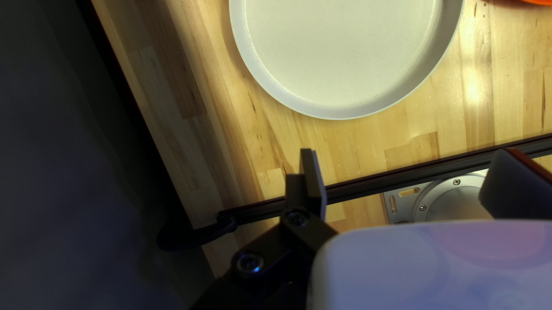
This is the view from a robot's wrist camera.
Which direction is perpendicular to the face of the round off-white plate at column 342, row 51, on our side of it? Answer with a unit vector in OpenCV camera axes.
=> [-0.02, 0.32, -0.95]
